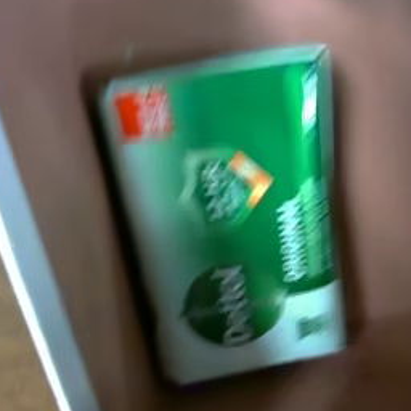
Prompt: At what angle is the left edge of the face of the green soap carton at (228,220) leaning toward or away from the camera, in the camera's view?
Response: toward by 2°

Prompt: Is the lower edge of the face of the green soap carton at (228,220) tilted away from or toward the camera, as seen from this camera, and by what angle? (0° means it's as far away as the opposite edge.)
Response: away by 18°

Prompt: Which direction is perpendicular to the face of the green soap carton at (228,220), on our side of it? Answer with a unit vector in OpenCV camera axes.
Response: x=-0.01, y=0.29, z=-0.96

